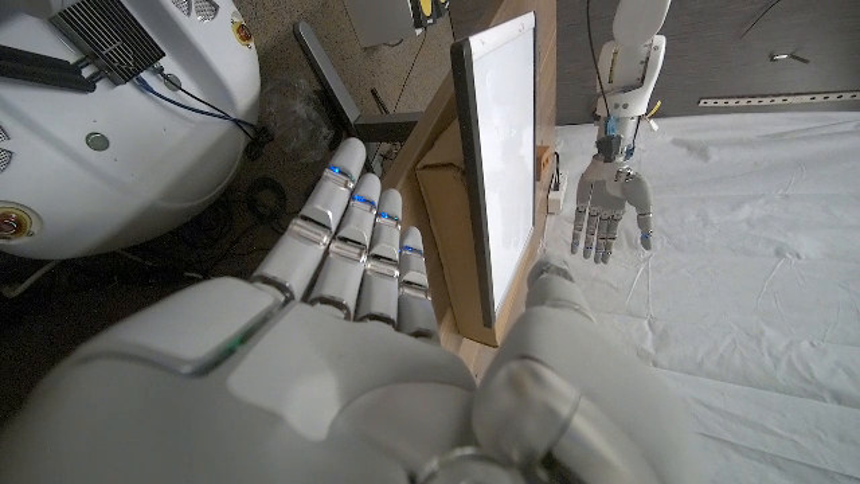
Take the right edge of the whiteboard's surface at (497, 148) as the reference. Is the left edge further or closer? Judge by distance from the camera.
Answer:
Closer.
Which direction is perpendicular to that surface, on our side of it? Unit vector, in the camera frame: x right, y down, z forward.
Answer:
[0.86, 0.13, -0.49]
